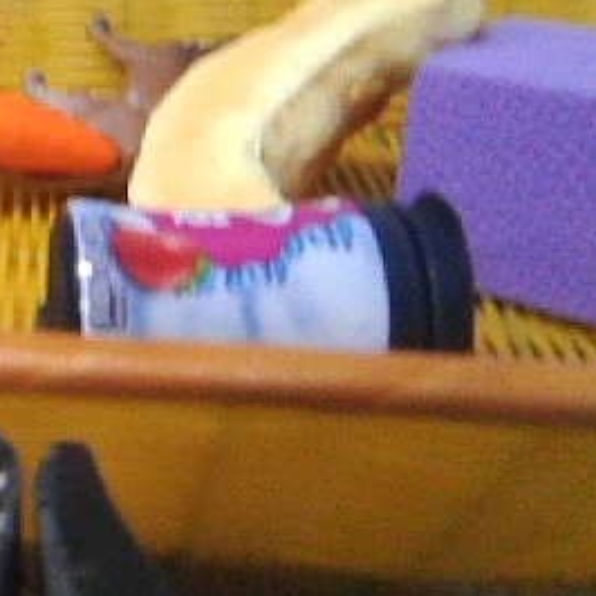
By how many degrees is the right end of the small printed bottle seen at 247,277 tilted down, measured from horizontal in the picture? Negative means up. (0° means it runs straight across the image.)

2

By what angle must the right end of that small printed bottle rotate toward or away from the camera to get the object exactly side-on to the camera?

turn it toward the camera by 17°

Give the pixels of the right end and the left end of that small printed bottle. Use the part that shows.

474,285 and 40,270

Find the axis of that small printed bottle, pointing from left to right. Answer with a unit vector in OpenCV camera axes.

x=0.95, y=0.02, z=0.32

